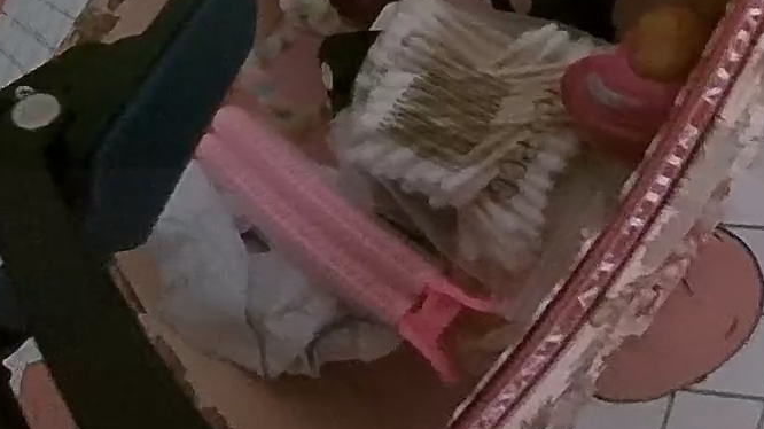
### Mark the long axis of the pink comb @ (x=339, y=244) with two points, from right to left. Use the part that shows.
(x=485, y=350) and (x=207, y=121)

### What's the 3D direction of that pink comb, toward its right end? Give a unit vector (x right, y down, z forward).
(0.75, 0.63, -0.21)

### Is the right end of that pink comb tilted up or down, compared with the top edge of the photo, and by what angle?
Down by 39 deg.

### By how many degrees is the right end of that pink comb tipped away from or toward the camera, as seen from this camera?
Toward by 14 deg.

